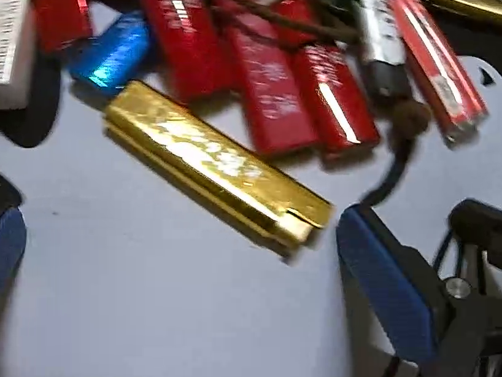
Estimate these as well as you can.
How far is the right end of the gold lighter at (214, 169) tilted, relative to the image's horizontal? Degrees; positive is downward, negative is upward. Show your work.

Ends: right (316, 241); left (113, 95)
Result: 36

